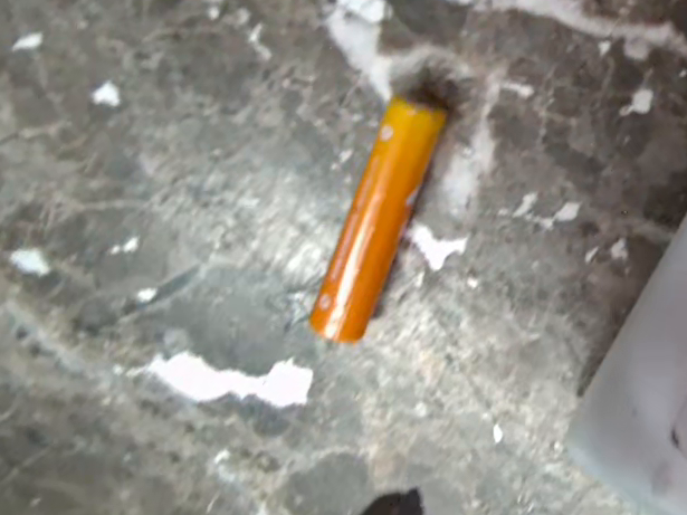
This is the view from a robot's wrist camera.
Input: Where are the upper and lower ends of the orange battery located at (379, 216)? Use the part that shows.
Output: (423, 101) and (332, 341)
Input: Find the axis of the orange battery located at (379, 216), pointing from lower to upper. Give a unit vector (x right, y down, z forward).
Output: [0.30, -0.86, -0.40]
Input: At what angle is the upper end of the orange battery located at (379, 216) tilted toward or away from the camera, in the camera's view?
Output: 21 deg toward
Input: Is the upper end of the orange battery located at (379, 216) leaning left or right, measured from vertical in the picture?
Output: Right
